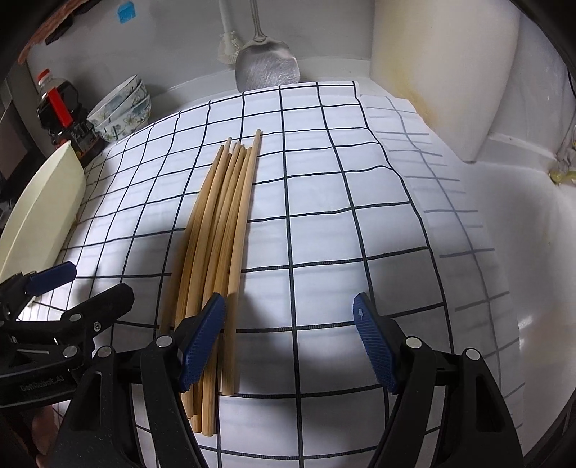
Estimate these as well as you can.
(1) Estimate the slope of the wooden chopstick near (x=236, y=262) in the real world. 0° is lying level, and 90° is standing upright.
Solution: 1°
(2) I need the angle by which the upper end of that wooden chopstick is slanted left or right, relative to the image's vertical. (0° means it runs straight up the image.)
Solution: right by 7°
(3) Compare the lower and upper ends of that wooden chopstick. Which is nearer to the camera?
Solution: the lower end
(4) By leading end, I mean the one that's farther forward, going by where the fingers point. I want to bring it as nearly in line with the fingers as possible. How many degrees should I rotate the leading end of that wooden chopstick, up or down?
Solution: turn it down by 46°
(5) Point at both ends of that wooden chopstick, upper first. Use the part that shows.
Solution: (x=258, y=129) and (x=227, y=395)
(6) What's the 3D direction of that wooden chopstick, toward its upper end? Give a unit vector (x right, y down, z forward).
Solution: [0.01, -0.85, 0.53]
